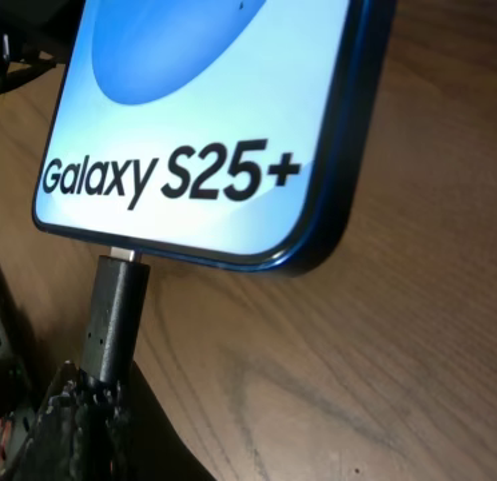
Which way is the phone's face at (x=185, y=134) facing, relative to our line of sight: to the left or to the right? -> Left
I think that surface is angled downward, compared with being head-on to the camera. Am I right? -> No
